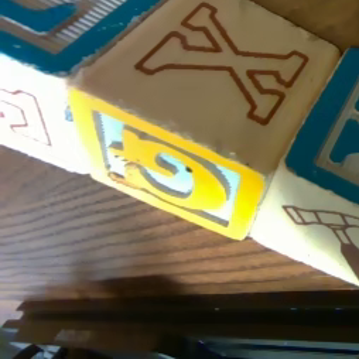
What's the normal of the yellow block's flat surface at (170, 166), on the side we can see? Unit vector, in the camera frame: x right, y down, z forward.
x=-0.51, y=0.73, z=-0.45

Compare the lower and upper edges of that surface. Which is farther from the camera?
the lower edge

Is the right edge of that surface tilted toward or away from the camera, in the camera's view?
toward the camera

